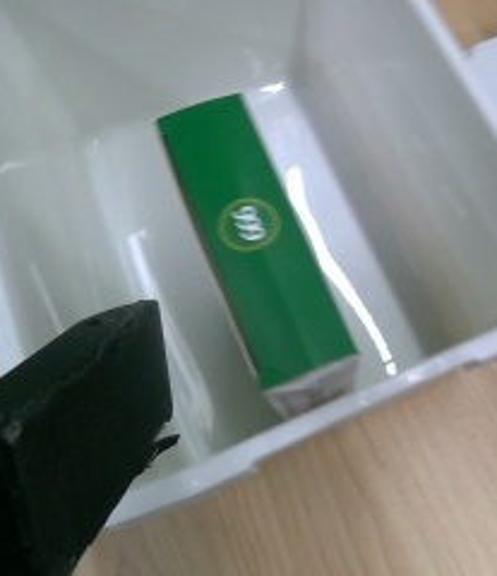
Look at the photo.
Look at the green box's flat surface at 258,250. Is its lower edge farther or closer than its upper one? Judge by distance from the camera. closer
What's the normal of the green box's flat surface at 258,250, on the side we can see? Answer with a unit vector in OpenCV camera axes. [-0.20, -0.36, -0.91]
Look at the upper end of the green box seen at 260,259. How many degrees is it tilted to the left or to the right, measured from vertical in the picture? left by 24°
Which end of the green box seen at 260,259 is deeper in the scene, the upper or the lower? upper
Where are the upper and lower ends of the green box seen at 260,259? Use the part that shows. 193,107 and 322,401
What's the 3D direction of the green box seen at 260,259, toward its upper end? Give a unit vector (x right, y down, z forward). [-0.35, -0.84, 0.41]
